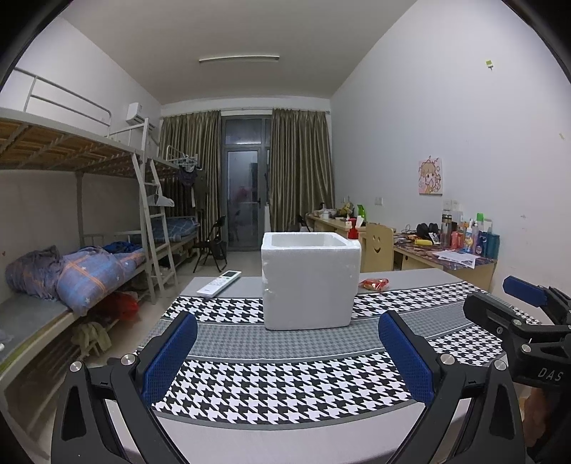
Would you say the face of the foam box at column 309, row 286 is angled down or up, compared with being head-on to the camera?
down

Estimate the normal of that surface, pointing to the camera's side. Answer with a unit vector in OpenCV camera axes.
(0.06, 0.15, -0.99)

